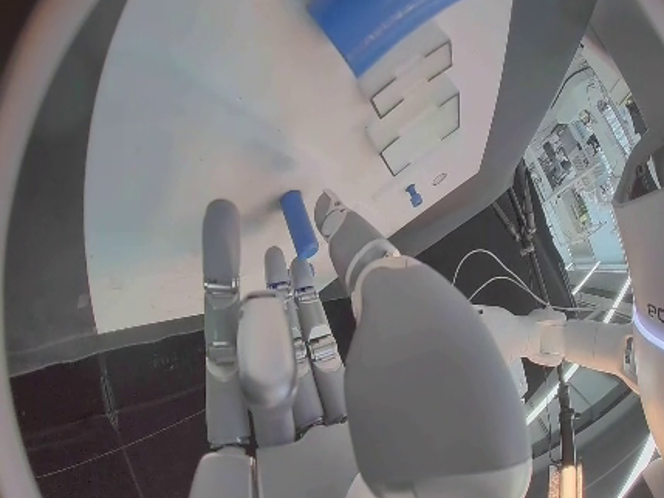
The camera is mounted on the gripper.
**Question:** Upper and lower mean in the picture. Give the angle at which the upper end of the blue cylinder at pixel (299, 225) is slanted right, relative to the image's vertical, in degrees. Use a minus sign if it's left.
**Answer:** -18

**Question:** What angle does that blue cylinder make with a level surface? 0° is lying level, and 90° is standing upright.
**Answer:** 85°.

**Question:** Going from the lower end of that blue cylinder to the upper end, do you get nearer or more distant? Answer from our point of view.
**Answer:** More distant.

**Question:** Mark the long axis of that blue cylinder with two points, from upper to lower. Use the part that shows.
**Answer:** (288, 191) and (310, 258)

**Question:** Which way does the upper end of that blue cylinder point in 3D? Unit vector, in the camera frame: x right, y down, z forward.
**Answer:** x=-0.39, y=-0.83, z=0.40

